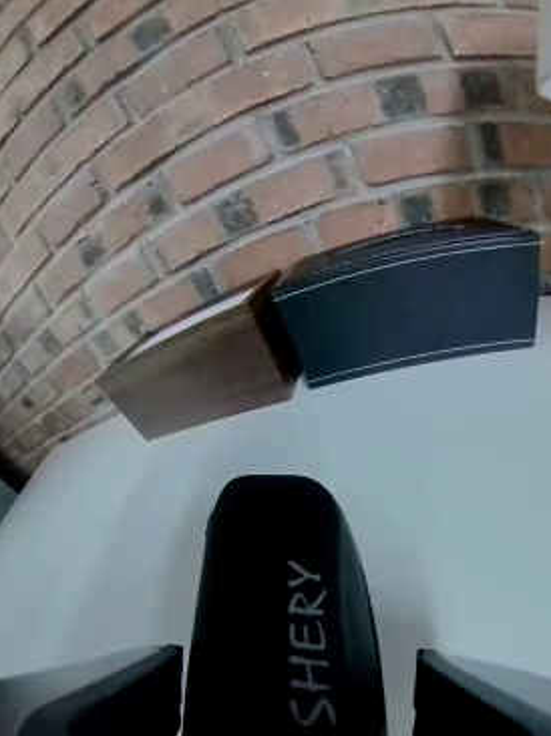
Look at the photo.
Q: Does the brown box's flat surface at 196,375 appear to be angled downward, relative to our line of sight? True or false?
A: True
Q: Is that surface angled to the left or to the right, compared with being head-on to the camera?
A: Left
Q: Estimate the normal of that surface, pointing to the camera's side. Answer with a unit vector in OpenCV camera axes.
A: x=-0.20, y=0.47, z=-0.86
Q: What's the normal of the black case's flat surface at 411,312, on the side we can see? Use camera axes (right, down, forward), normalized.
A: x=-0.17, y=0.49, z=-0.85
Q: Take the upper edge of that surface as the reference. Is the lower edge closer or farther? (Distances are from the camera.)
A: Farther
